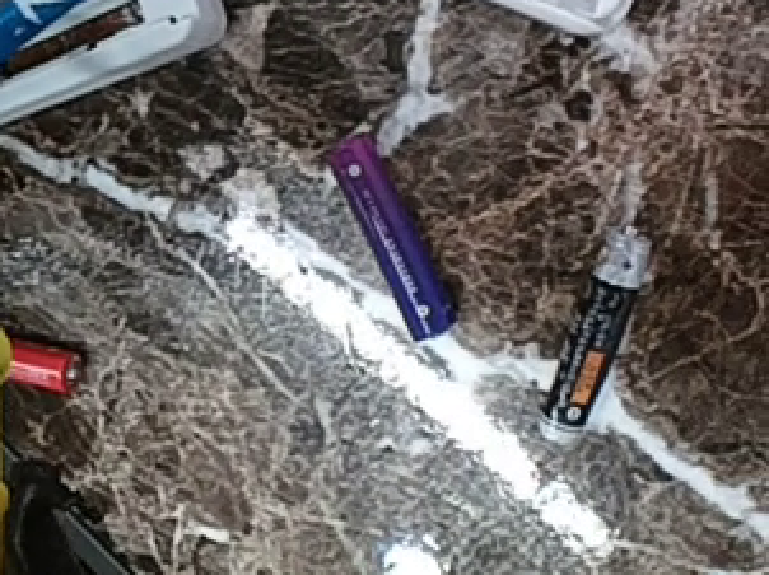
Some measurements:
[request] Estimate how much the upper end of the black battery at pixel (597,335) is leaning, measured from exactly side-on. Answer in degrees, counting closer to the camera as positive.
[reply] 14
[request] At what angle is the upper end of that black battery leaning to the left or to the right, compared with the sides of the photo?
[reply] Right by 22 deg
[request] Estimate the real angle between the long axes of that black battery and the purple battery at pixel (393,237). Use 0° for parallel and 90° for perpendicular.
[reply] 46 deg
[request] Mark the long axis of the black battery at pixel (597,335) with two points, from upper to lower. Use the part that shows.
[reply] (634,231) and (553,437)
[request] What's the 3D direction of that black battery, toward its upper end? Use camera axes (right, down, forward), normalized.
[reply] [0.31, -0.91, -0.26]
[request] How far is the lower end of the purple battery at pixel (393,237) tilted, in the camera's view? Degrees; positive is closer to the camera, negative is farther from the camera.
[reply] -4
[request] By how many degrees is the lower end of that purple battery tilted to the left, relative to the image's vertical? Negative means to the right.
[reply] -26
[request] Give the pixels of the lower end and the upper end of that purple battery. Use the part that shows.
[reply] (439,334) and (344,142)
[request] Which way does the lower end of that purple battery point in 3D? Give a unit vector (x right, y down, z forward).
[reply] [0.45, 0.89, 0.11]
